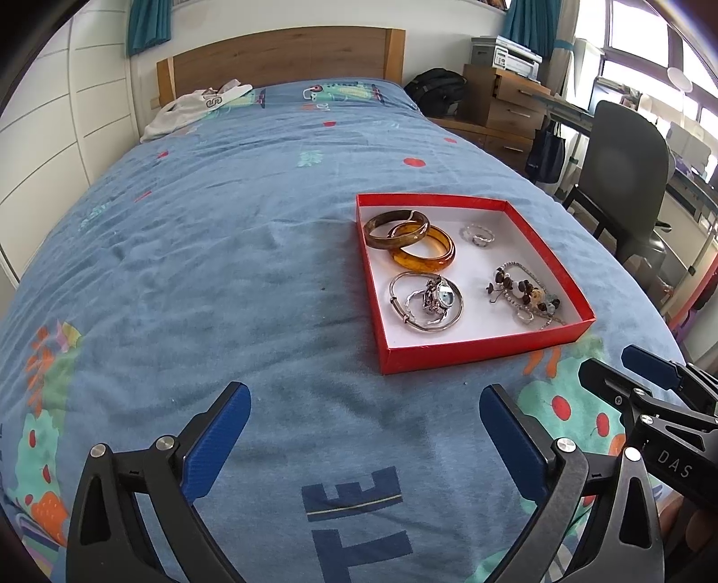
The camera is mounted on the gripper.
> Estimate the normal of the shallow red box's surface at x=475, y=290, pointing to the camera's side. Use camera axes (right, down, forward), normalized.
(0.02, -0.68, -0.74)
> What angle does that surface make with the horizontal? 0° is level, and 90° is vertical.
1 deg
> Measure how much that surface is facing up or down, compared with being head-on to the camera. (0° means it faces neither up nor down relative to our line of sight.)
46 deg up
